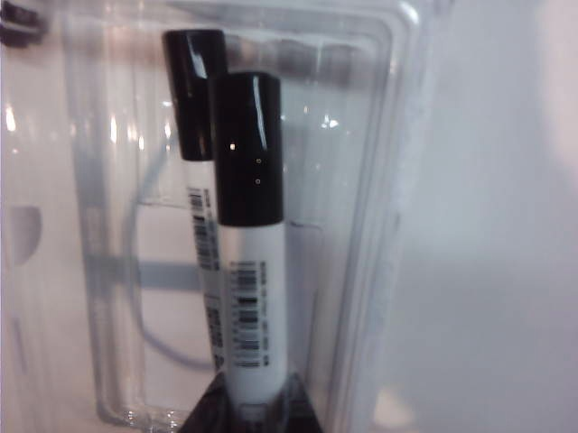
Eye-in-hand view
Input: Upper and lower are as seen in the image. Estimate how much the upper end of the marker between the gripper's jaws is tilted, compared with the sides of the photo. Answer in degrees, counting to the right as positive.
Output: -2
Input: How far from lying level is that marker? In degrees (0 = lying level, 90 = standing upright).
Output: 17 degrees
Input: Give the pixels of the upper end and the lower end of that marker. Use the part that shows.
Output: (245,72) and (256,422)
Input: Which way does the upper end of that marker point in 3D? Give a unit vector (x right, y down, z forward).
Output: [-0.03, -1.00, -0.02]
